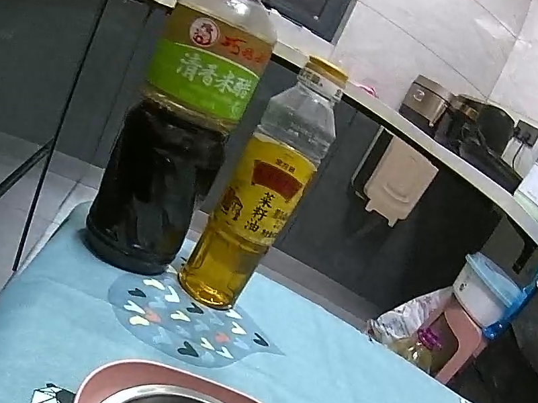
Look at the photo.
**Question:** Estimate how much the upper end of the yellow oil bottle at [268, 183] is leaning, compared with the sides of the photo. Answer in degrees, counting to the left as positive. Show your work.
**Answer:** Ends: upper [331, 63]; lower [200, 303]
Result: -29

